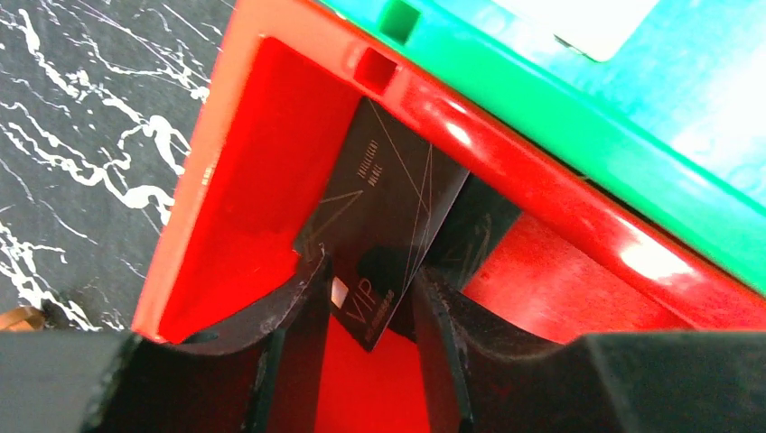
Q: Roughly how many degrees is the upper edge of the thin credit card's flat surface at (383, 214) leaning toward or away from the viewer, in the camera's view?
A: Toward the viewer by 8°.
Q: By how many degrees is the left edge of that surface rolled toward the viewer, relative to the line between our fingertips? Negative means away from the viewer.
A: -37
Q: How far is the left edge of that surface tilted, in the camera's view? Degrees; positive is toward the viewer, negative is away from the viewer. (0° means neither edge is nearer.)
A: -36
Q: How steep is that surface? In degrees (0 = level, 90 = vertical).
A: 17°.
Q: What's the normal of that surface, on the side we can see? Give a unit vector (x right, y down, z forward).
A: (-0.59, 0.12, -0.80)
